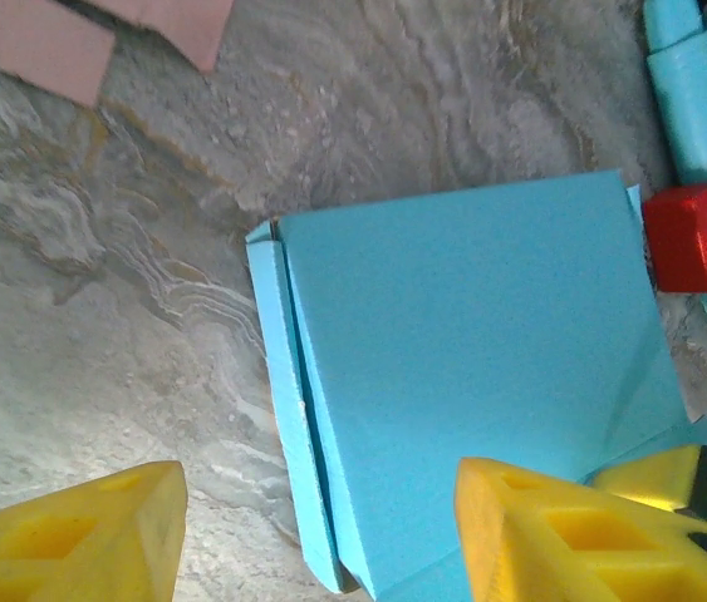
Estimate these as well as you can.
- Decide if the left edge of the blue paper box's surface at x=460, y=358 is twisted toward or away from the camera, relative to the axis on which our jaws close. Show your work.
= Normal (right, down, forward): (0.49, -0.14, -0.86)
Line between the fingertips: (1.00, 0.00, 0.07)
Result: toward the camera
